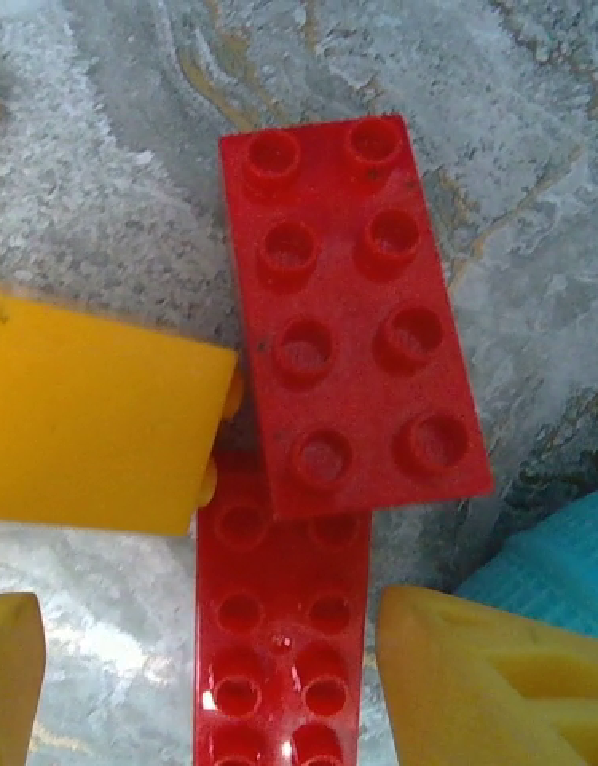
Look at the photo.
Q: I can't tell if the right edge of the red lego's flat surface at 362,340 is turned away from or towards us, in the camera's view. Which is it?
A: away
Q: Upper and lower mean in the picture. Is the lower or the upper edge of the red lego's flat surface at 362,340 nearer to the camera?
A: lower
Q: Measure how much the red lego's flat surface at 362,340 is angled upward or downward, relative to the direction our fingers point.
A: up by 37 degrees
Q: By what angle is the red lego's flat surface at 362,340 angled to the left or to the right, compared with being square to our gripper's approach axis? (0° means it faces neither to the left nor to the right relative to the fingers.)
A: left by 2 degrees
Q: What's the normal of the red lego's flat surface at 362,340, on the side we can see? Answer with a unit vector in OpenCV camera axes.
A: (0.10, -0.20, -0.97)
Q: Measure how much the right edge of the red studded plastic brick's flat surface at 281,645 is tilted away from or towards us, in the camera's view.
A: away by 7 degrees
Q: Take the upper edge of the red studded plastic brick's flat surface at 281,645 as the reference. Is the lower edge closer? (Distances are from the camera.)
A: no
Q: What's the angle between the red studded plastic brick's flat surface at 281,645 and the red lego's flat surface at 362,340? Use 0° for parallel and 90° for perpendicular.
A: 22 degrees
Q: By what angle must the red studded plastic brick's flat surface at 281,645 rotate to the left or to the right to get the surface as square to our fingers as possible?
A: 0 degrees
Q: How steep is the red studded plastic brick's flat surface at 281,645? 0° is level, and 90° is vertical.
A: 3 degrees
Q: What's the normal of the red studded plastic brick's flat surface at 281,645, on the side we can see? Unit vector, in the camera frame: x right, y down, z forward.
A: (0.15, 0.18, -0.97)
